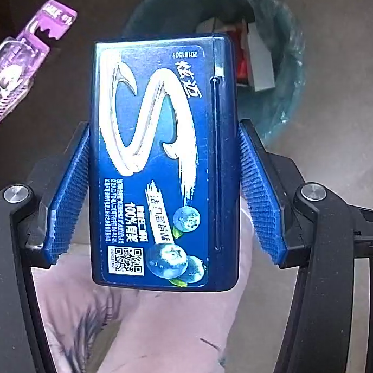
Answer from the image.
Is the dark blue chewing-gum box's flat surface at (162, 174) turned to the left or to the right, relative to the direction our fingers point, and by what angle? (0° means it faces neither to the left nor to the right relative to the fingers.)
Left by 7 deg.

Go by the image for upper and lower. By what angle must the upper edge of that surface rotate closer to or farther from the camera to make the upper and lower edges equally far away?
Turn it farther from the camera by 4 deg.

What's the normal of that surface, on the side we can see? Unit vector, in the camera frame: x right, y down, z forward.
(-0.03, 0.10, -0.99)

